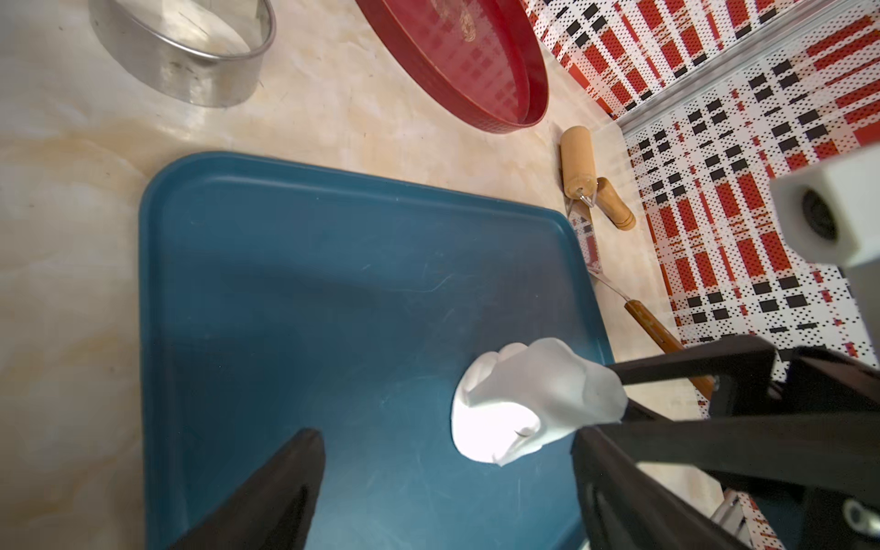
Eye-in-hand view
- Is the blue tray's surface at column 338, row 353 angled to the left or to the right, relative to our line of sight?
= To the right.
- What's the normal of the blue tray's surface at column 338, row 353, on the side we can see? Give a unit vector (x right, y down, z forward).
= x=0.62, y=-0.29, z=-0.73
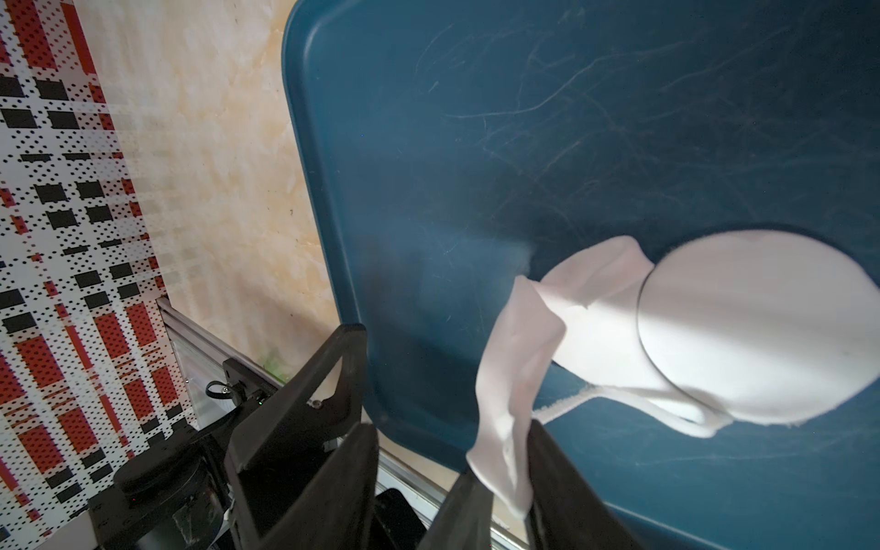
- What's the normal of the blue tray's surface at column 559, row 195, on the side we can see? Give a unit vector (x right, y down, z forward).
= x=-0.53, y=0.32, z=-0.78
